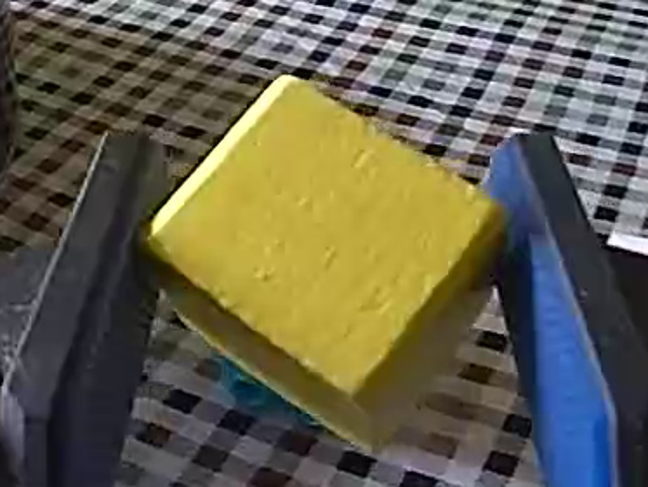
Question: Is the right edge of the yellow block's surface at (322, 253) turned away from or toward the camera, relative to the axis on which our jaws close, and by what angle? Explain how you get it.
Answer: Normal (right, down, forward): [-0.01, -0.36, -0.93]
Line between the fingertips: [1.00, 0.00, 0.01]
Result: Toward by 1°.

